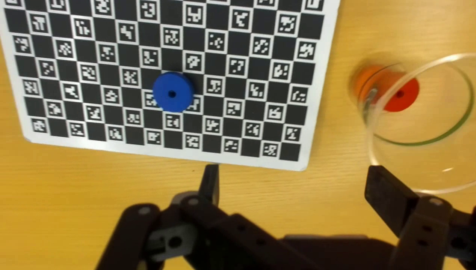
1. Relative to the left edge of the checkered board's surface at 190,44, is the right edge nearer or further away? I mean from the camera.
nearer
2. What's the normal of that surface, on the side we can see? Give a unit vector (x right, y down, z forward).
[-0.07, 0.37, -0.92]
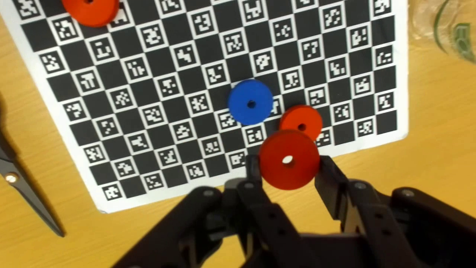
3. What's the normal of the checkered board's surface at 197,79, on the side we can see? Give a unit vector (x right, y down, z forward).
[0.07, 0.34, -0.94]
